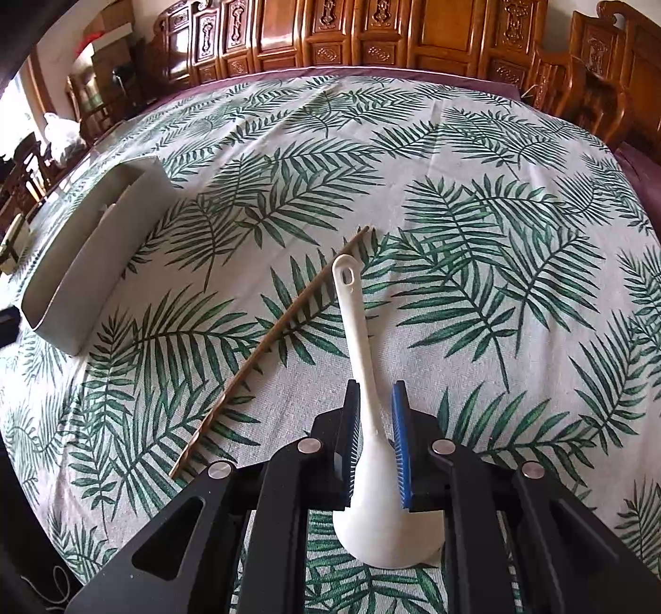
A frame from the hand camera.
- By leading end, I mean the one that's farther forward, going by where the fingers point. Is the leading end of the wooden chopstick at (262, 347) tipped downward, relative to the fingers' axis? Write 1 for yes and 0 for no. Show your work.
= Ends: upper (368, 225); lower (170, 477)
Axis, lower to upper (right, down, forward): x=0.59, y=-0.73, z=0.34
Fingers: x=0.15, y=-0.22, z=0.96
Result: 0
